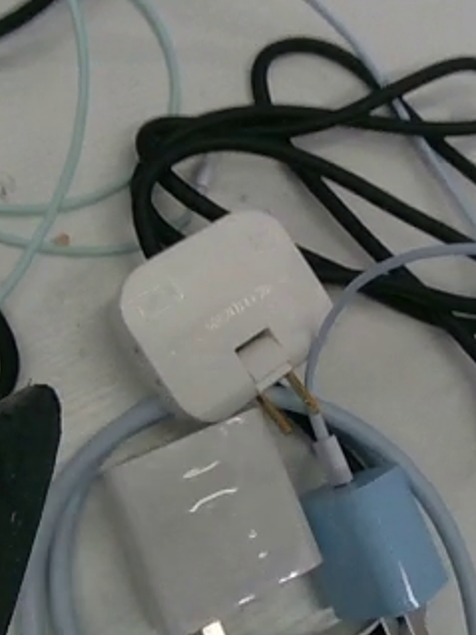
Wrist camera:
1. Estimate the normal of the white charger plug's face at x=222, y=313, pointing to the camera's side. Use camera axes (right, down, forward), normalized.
[0.25, -0.12, -0.96]
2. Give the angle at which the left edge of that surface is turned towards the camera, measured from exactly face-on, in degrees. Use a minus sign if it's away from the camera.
13
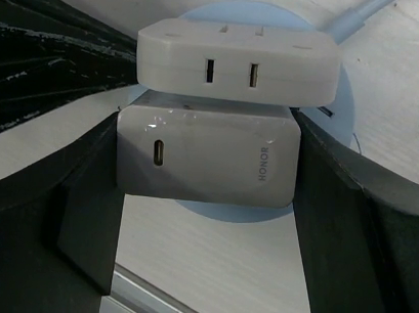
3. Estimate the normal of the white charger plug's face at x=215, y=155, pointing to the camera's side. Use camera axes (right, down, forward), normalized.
[-0.09, 0.33, -0.94]
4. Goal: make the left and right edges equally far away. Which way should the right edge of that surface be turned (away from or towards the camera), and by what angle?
turn it away from the camera by 4 degrees
